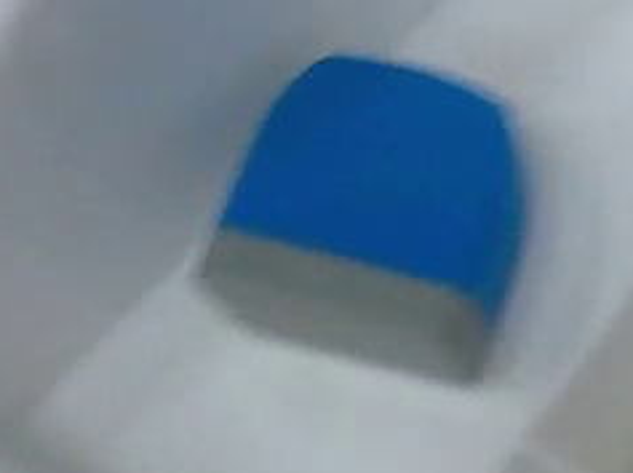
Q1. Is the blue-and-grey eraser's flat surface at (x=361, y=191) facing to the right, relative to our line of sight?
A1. No.

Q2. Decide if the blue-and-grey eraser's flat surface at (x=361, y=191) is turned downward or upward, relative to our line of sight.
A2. Up.

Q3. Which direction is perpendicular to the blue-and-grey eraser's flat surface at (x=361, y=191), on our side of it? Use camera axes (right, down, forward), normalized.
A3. x=-0.26, y=-0.51, z=-0.82

